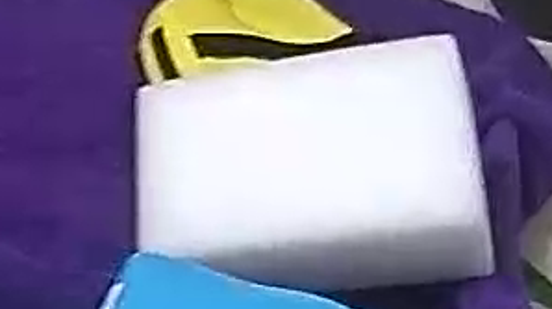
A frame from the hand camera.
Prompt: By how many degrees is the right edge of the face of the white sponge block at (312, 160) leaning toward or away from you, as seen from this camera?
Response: Toward by 12°

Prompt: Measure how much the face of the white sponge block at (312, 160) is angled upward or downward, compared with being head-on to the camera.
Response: Up by 22°

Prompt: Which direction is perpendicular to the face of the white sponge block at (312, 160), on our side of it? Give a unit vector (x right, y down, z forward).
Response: [-0.22, -0.38, -0.90]

